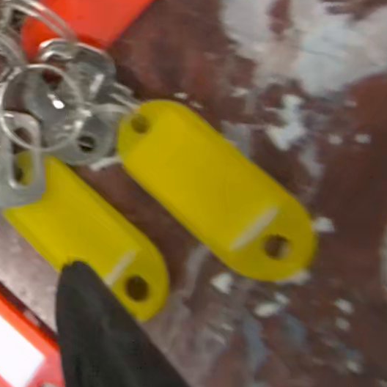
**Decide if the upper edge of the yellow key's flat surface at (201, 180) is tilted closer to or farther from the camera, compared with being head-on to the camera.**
Closer

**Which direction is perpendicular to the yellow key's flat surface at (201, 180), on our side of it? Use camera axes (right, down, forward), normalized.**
x=0.08, y=0.24, z=-0.97

